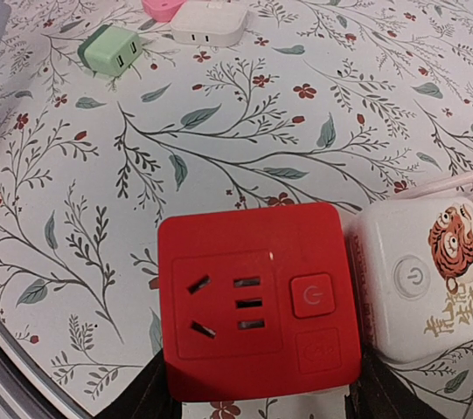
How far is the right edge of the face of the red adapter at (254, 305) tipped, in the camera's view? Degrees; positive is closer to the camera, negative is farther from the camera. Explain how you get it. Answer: Normal (right, down, forward): [-0.06, -0.32, -0.94]
Result: 0
